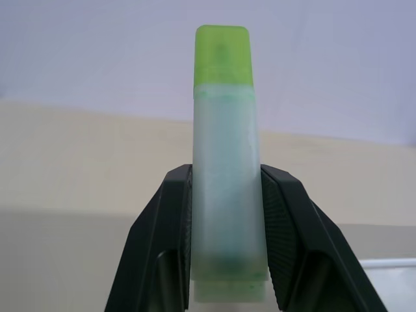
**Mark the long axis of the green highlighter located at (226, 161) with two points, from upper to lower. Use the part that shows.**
(220, 24) and (231, 302)

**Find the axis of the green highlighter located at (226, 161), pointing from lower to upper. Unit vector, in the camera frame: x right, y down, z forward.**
x=-0.01, y=-0.93, z=0.36

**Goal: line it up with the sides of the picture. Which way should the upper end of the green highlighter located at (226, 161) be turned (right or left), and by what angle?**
turn it right by 2°

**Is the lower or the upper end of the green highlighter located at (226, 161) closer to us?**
the lower end

